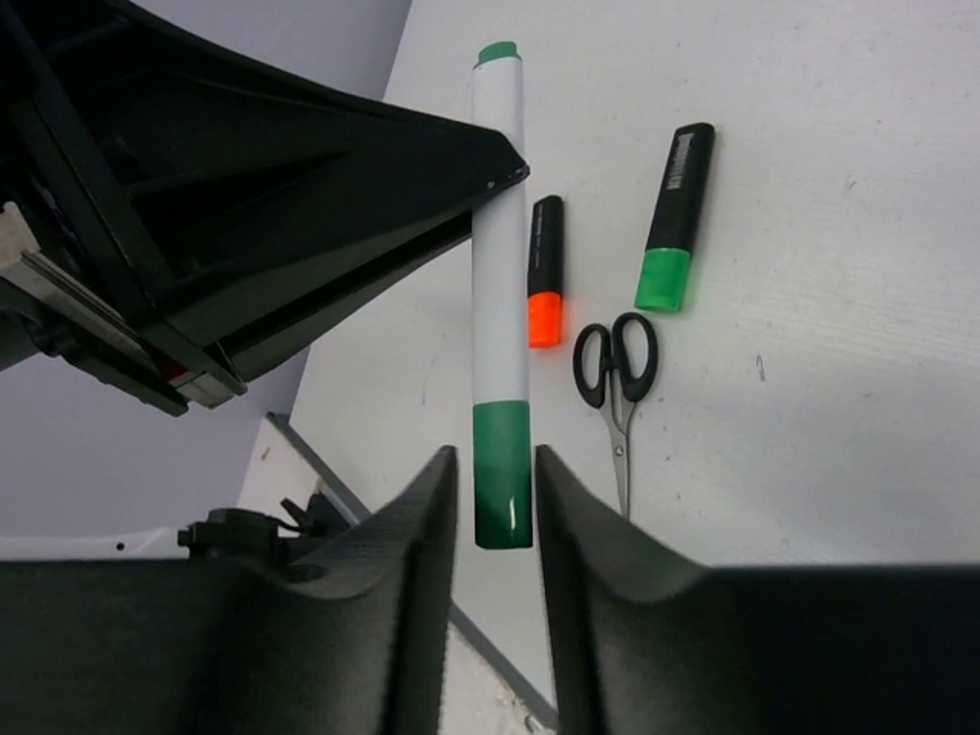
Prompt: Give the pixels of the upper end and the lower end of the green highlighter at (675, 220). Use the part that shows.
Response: (695, 121) and (656, 312)

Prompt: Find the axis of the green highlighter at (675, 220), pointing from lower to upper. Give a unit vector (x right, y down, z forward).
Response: (0.22, -0.97, 0.07)

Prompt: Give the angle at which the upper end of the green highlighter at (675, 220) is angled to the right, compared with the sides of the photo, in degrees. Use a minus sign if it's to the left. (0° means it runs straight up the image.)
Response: 12

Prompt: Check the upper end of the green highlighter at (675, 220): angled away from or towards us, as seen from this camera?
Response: Away

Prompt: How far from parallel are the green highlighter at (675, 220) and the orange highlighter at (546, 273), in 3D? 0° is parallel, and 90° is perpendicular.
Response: 16°

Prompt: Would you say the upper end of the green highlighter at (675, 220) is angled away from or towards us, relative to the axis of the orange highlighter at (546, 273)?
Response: Towards

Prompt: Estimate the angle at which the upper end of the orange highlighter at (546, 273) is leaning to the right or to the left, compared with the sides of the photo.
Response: 1° right

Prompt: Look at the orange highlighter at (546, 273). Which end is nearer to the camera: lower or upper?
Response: Lower

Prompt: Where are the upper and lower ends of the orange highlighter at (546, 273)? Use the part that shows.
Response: (547, 195) and (545, 348)

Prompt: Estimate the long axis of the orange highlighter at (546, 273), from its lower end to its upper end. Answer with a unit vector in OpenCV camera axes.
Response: (0.04, -0.96, 0.28)

